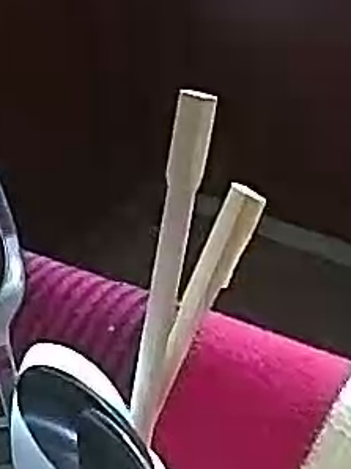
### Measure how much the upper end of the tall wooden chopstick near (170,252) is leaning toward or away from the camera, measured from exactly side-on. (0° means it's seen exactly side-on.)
14 degrees toward.

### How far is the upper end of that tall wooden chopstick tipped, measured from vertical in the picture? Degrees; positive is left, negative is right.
-10

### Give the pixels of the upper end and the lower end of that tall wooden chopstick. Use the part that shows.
(199,90) and (140,413)

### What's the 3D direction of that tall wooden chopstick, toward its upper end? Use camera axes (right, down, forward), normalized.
(0.18, -0.96, -0.21)

